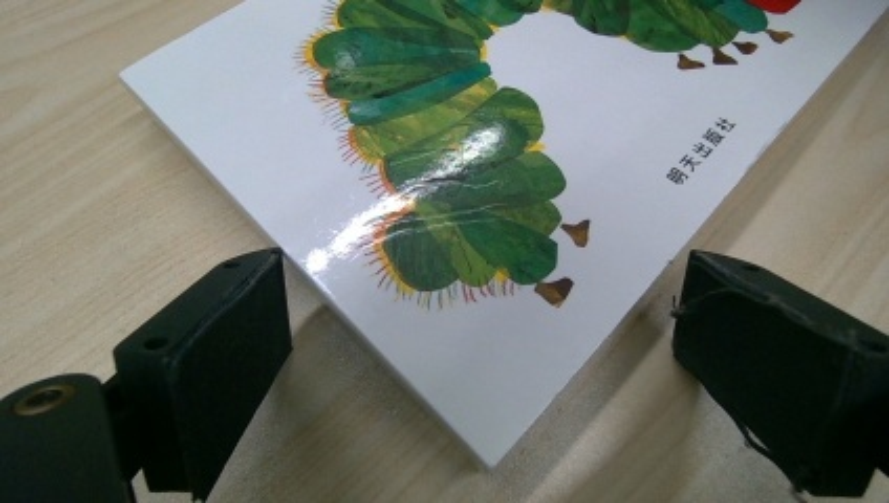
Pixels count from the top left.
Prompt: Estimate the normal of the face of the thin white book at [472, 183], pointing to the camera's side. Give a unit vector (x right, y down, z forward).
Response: (0.03, -0.41, -0.91)

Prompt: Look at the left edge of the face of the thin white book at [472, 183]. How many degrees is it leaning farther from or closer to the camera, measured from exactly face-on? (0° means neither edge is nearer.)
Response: 5° closer to the camera

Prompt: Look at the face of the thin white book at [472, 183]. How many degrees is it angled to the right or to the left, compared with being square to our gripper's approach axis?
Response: 2° to the right

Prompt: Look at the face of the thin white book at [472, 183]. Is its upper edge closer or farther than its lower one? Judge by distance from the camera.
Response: Farther

